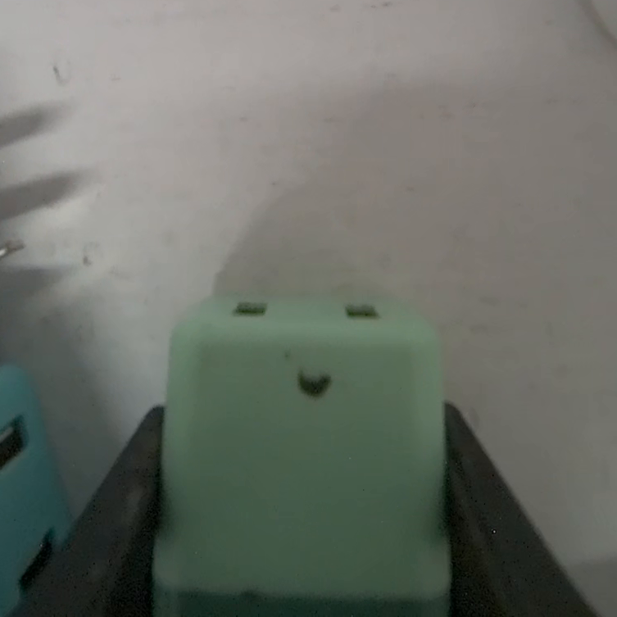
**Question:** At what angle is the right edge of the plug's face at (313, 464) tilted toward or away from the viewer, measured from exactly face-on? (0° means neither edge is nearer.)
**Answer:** 2 degrees away

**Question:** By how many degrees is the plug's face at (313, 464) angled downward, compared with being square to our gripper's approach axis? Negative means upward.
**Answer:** -39

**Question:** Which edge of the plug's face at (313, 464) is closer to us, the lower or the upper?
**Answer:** upper

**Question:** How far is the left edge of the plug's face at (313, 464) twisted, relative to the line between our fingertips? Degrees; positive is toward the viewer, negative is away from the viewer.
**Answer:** 0

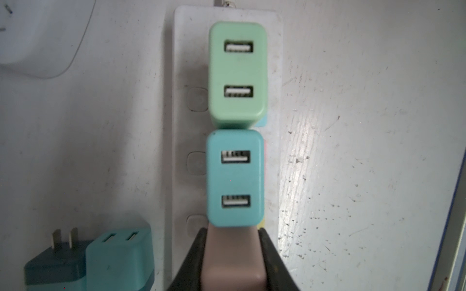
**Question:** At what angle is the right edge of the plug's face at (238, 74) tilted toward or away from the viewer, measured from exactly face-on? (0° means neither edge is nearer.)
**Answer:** 6 degrees away

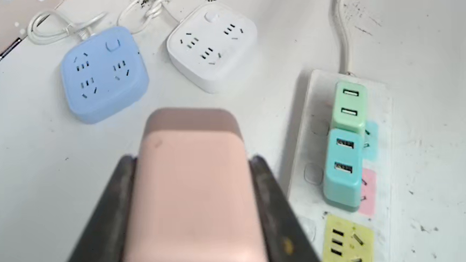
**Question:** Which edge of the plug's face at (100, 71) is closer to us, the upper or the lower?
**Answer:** lower

